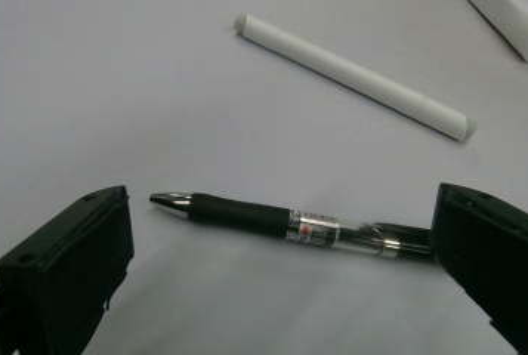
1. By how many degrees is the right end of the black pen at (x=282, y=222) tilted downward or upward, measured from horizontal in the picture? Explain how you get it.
Ends: right (x=430, y=249); left (x=149, y=198)
Result: down by 10 deg
